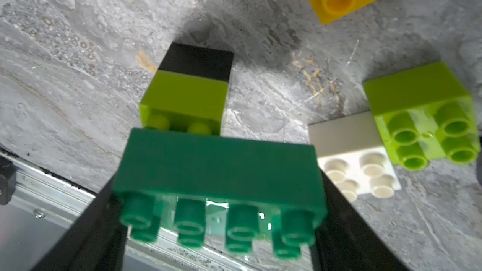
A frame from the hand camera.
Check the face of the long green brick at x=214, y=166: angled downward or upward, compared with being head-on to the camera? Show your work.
Normal (right, down, forward): [0.08, -0.45, -0.89]
Result: Upward

